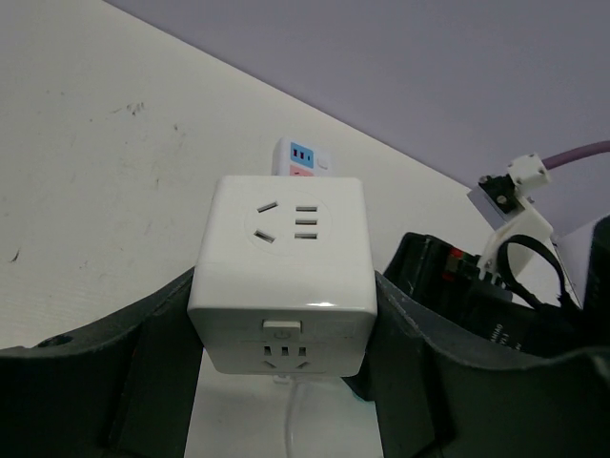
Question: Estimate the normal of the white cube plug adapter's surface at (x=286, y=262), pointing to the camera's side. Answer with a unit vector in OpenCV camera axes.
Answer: (0.01, -0.61, -0.79)

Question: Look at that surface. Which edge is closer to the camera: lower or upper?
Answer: Lower

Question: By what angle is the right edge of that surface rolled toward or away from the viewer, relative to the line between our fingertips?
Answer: 0 degrees

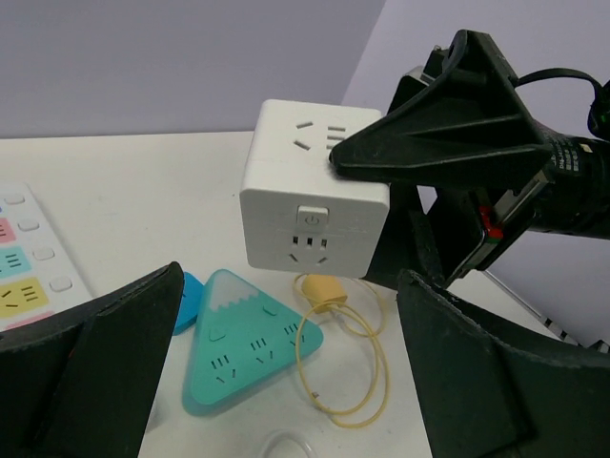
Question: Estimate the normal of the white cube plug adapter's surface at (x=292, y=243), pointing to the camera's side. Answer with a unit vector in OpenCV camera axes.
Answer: (-0.10, 0.77, -0.63)

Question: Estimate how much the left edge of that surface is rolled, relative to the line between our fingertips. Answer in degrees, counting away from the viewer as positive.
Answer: 5

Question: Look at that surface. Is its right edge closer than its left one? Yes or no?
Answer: Yes

